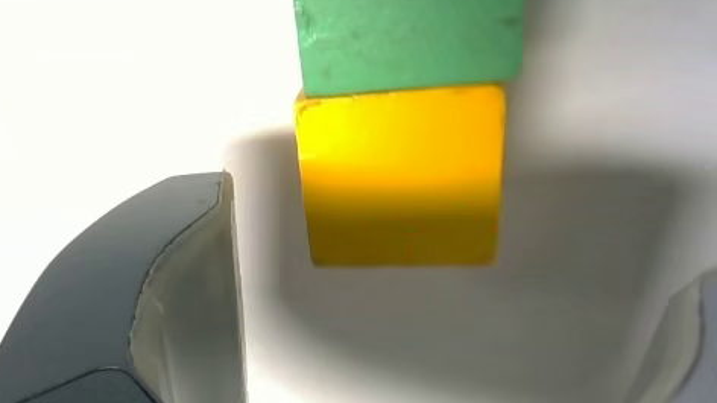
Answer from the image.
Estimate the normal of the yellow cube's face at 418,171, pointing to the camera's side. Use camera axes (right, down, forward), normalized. [-0.05, 0.36, -0.93]
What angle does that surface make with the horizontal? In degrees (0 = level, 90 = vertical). 5°
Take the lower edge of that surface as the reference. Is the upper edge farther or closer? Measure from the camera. closer
